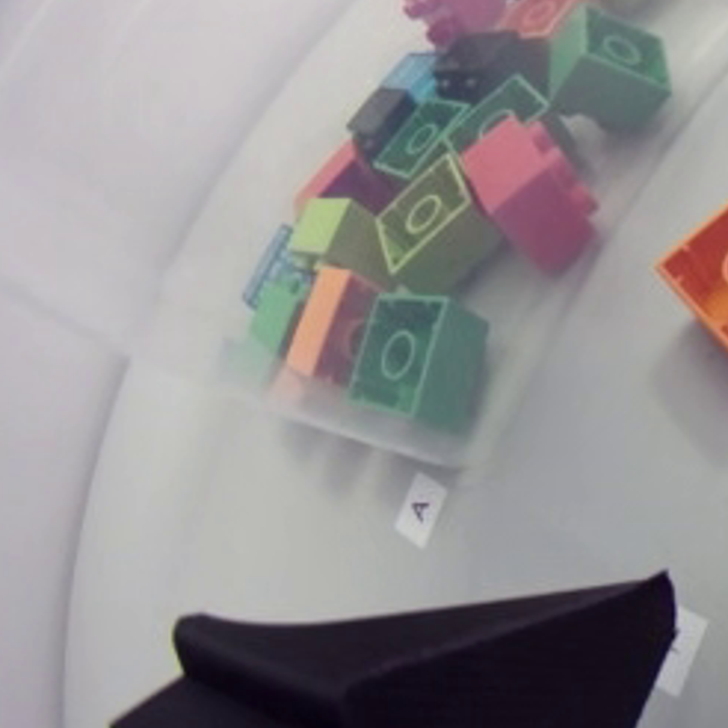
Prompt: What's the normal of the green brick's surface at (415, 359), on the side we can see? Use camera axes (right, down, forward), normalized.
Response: x=0.49, y=0.37, z=-0.79

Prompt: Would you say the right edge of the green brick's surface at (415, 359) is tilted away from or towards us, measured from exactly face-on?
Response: away from us

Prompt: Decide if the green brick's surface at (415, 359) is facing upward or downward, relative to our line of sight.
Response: downward

